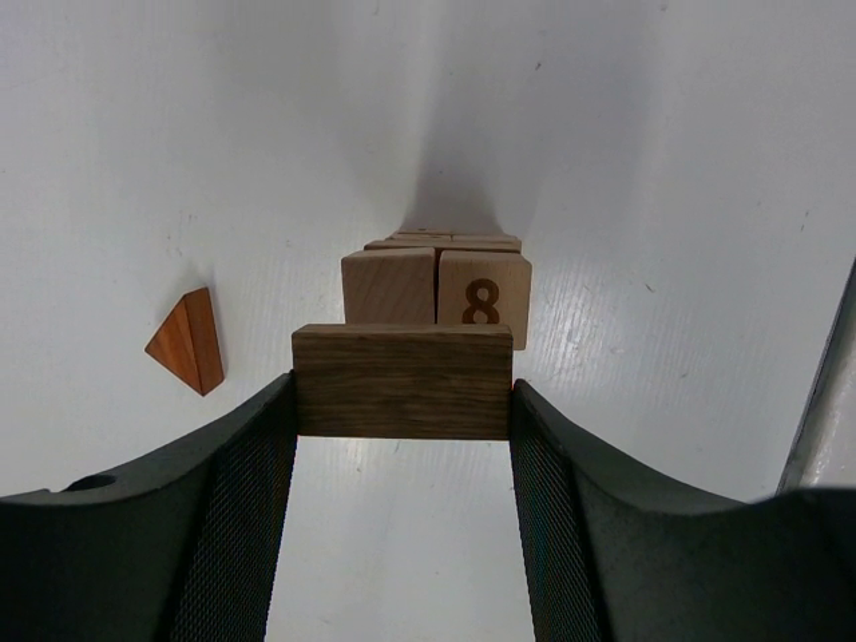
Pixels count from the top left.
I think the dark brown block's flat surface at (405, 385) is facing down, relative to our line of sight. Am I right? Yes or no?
yes

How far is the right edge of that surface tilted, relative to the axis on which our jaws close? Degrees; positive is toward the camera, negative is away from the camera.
2

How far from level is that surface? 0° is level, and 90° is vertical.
4°

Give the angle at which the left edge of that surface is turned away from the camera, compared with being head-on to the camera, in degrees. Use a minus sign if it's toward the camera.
5

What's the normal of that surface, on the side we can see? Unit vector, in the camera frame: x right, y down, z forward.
(-0.04, 0.16, -0.99)

